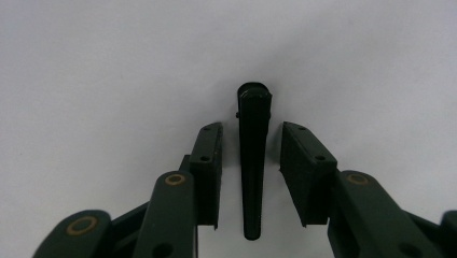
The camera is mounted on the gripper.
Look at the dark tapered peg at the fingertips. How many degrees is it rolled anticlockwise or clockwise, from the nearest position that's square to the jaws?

2° anticlockwise.

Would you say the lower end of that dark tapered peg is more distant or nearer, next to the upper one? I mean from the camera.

More distant.

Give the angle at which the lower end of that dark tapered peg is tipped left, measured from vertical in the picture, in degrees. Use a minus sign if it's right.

0

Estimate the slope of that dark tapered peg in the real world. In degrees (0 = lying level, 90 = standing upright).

3°.

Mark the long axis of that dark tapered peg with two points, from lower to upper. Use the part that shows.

252,240 and 253,82

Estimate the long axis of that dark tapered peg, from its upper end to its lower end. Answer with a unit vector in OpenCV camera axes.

x=0.03, y=0.95, z=0.31

